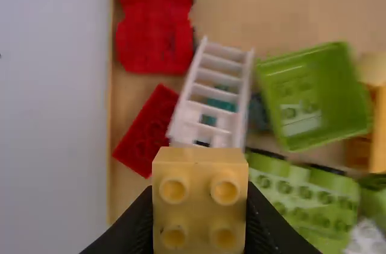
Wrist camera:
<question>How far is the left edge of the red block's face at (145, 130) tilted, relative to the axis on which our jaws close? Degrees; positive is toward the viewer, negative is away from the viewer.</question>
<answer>1</answer>
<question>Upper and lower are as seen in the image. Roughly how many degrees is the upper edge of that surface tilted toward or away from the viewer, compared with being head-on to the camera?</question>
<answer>3° away</answer>
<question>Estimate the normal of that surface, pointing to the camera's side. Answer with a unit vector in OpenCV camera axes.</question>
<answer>x=-0.01, y=-0.06, z=-1.00</answer>
